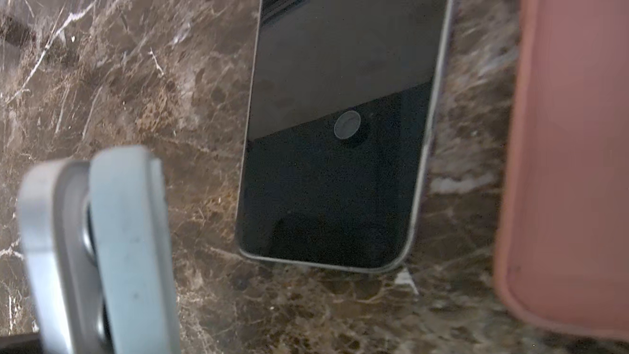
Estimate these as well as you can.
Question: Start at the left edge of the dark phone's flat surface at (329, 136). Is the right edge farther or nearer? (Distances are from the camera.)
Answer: Nearer

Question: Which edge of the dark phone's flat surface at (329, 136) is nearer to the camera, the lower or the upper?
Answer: The lower edge

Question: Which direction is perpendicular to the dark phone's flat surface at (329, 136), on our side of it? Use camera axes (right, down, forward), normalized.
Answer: (-0.37, -0.25, -0.90)

